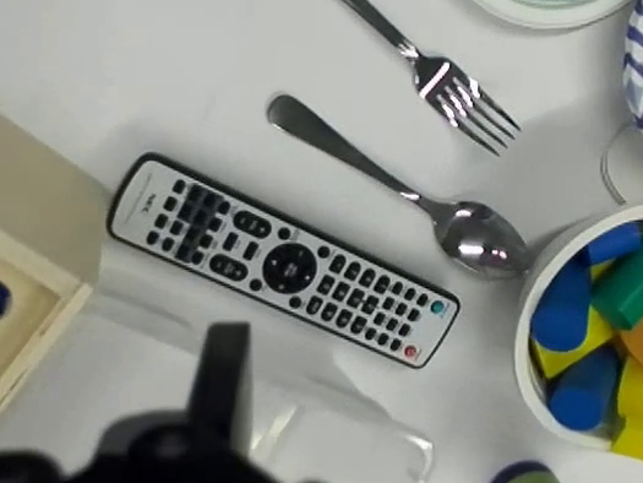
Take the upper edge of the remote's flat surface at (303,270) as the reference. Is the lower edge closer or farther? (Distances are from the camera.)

Farther.

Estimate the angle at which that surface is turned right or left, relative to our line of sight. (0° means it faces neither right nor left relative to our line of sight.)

Right by 13°.

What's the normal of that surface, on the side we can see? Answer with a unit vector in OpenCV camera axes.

[0.22, 0.38, -0.90]

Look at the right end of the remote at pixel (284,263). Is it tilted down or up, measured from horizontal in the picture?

Down.

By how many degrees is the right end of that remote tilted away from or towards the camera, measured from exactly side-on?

Away by 21°.

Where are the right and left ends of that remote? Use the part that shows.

(446,339) and (120,186)

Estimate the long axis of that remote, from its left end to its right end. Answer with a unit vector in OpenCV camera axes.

[0.84, 0.41, 0.36]

